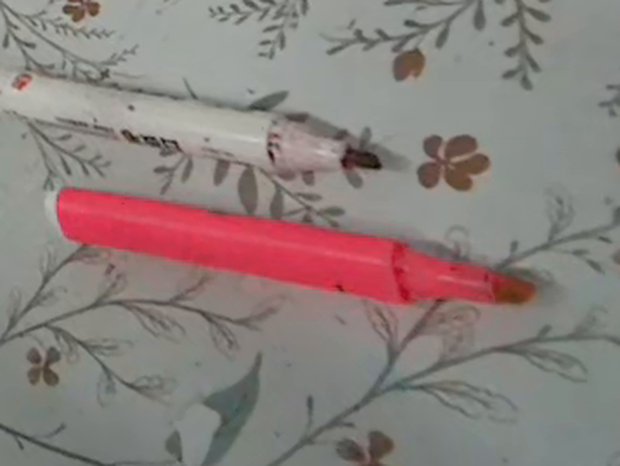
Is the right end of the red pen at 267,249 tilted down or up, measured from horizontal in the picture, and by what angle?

down by 10 deg

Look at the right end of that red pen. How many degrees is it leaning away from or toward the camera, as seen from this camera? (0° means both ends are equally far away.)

toward the camera by 25 deg

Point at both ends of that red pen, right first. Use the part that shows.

533,297 and 47,210

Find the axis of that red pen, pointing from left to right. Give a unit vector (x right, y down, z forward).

(0.92, 0.05, -0.39)

